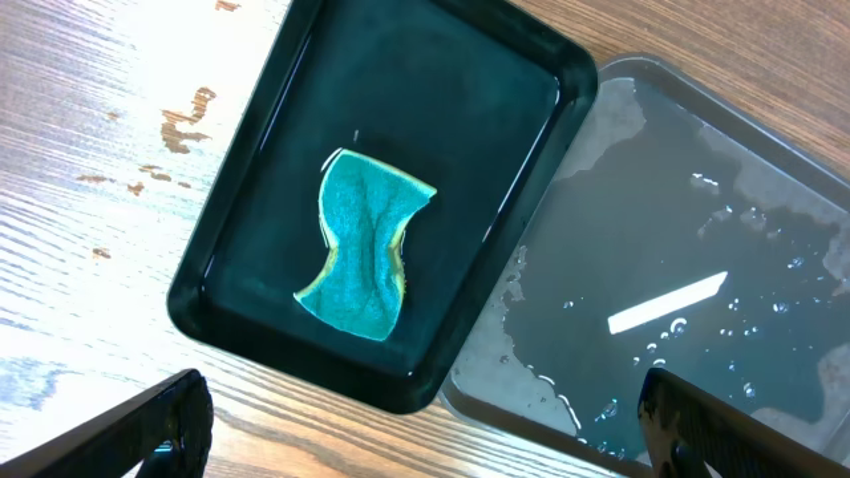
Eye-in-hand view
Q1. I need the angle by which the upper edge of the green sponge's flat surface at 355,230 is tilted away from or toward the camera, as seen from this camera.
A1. Toward the camera by 12°.

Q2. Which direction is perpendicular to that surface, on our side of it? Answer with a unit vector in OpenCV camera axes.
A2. (0.09, 0.23, -0.97)

